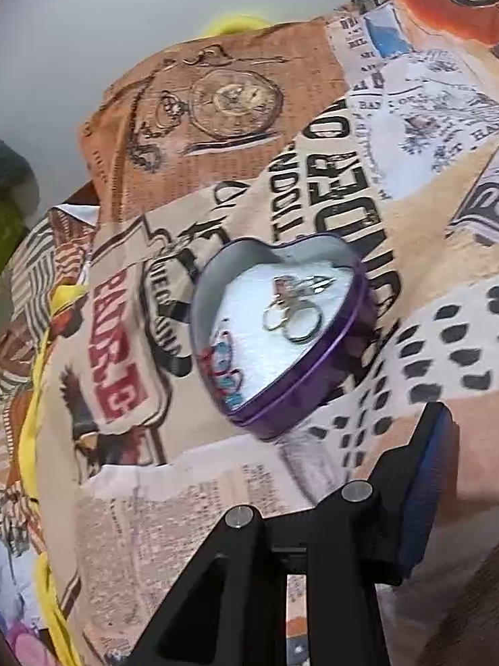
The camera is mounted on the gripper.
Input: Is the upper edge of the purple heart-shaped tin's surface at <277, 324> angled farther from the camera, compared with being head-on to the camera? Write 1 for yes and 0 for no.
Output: 1
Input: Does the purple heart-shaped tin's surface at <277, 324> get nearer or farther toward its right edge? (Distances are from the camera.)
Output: Nearer
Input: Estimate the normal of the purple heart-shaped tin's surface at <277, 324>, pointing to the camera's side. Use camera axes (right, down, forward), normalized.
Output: x=-0.55, y=-0.48, z=-0.68
